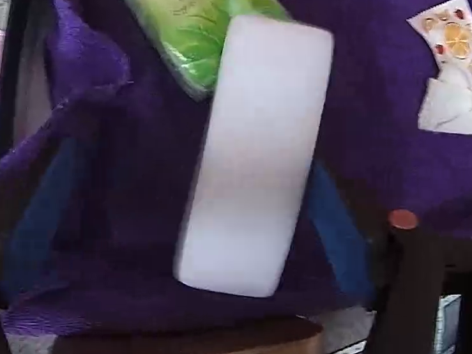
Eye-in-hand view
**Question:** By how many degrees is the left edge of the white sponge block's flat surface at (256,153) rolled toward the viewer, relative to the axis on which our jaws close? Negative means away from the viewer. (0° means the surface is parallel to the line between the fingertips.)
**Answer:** -4

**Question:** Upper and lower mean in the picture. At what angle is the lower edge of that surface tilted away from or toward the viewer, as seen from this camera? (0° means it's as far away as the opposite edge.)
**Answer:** away from the viewer by 6°

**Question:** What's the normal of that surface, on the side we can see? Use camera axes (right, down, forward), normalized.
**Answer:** [0.08, 0.16, -0.98]

